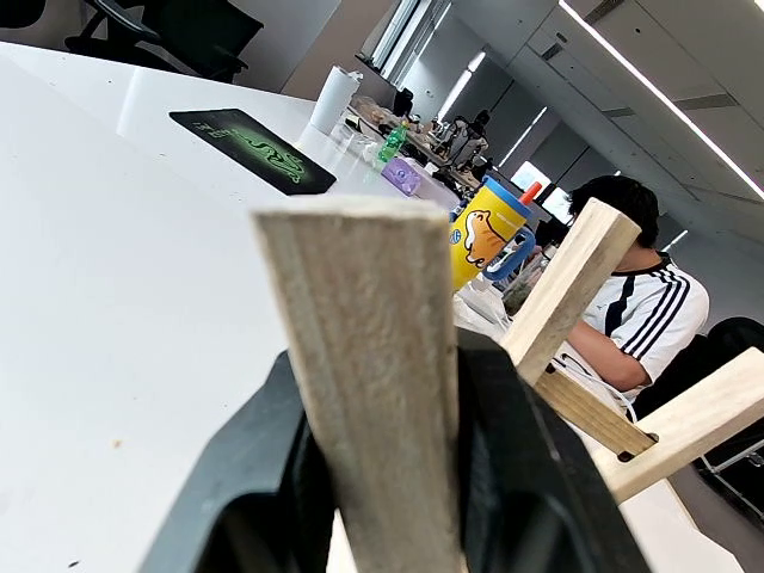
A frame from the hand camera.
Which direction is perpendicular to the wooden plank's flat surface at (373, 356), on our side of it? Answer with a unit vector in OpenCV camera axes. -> (-0.04, 0.27, -0.96)
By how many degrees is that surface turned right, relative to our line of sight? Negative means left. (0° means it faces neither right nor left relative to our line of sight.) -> -4
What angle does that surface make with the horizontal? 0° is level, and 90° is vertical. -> 81°
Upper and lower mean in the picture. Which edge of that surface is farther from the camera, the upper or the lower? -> lower
